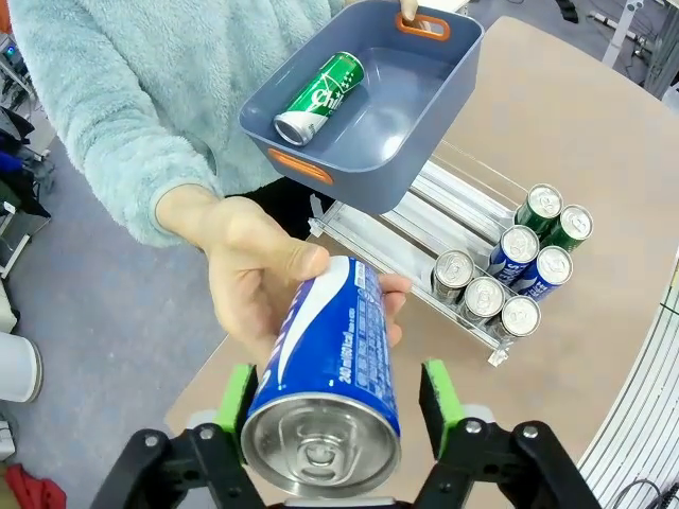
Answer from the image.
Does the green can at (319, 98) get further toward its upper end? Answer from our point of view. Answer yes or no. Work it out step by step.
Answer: Ends: upper (355, 57); lower (284, 139)
Axis, lower to upper (right, down, forward): x=0.54, y=-0.81, z=0.20
Result: yes
